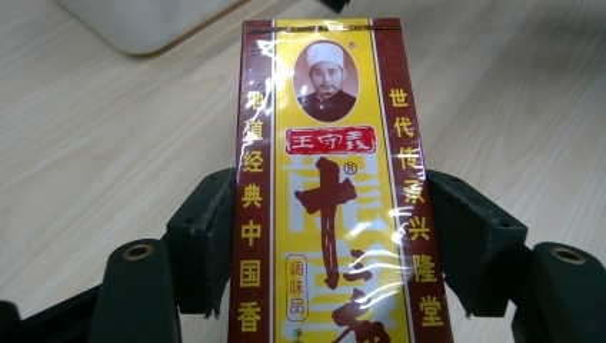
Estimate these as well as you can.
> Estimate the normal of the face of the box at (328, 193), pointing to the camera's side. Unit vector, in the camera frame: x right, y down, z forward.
(-0.01, -0.35, -0.94)
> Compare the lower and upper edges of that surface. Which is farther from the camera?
The upper edge.
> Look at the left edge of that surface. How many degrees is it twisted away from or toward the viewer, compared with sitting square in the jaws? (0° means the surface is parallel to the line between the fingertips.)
0 degrees.
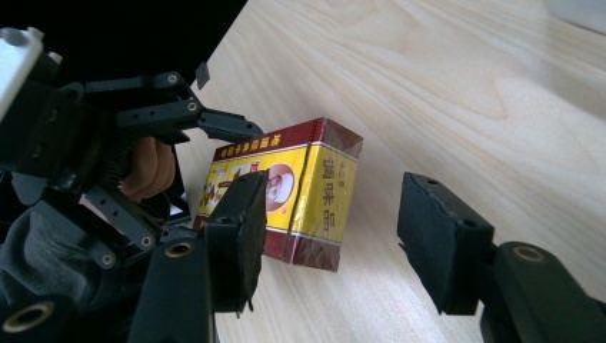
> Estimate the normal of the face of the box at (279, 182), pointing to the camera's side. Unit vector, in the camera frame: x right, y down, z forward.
(-0.76, -0.32, -0.57)
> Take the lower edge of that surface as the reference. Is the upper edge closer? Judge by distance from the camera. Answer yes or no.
No.
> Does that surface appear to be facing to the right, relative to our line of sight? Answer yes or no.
No.
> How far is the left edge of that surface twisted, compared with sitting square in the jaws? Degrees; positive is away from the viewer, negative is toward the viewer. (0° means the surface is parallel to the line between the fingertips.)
50
